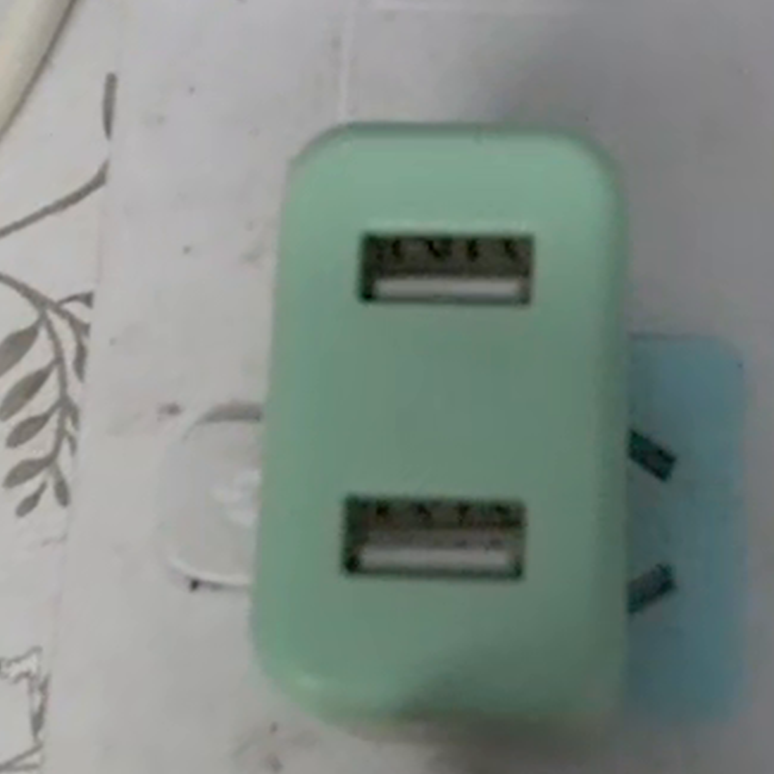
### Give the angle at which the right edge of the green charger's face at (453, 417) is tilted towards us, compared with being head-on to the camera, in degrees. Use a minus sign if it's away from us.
3

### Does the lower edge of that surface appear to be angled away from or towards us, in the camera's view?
towards

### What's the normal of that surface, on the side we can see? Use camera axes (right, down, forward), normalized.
[-0.10, -0.21, -0.97]

